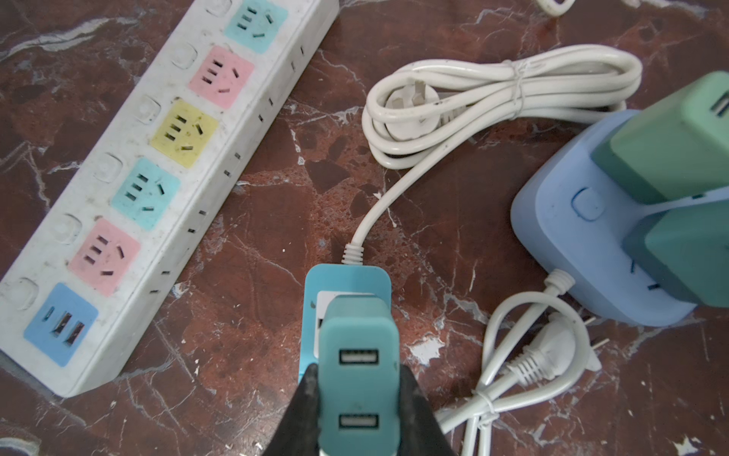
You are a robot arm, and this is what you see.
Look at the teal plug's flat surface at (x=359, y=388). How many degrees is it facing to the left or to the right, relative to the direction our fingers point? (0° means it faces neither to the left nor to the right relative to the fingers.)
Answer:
0°.
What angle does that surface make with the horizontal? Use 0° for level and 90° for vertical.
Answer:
4°.
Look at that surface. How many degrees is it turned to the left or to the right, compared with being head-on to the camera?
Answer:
2° right.
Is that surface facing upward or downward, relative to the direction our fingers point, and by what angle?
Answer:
33° up.
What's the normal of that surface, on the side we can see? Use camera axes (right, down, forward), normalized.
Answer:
[0.05, -0.11, -0.99]
